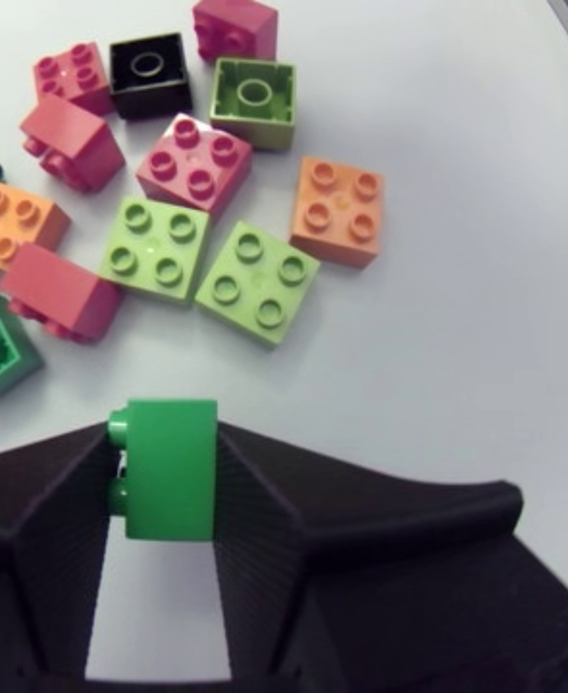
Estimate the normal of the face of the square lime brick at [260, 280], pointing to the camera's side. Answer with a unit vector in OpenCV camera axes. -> x=0.10, y=-0.12, z=-0.99
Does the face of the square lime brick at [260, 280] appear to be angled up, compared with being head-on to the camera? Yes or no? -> yes
